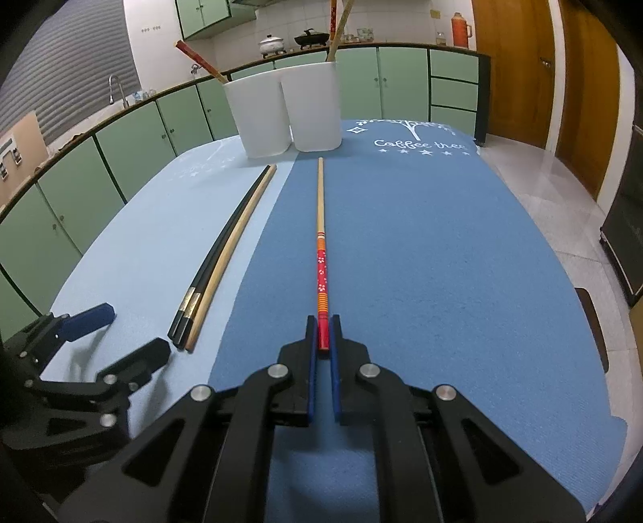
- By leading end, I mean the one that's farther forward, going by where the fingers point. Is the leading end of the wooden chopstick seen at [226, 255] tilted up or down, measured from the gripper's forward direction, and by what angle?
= up by 33°
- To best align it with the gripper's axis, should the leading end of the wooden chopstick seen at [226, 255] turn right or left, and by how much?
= turn it left by 7°
